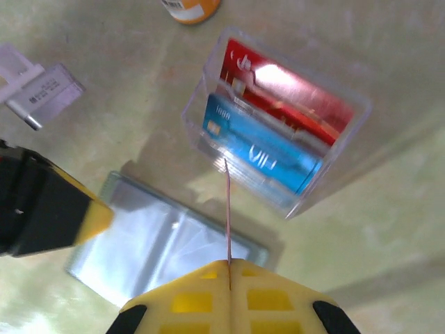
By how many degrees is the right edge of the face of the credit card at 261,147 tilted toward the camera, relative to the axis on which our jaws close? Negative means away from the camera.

36

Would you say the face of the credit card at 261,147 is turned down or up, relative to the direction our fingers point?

down

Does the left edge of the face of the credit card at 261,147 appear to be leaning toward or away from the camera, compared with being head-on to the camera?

away from the camera

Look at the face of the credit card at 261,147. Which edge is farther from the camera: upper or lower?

the lower edge

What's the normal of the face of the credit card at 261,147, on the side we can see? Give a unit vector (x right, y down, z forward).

(-0.59, 0.49, -0.64)

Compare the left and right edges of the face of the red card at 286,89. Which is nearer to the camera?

the right edge

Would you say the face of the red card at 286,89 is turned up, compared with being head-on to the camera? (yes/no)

no

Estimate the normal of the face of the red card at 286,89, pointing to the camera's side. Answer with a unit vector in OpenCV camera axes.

(-0.57, 0.42, -0.70)

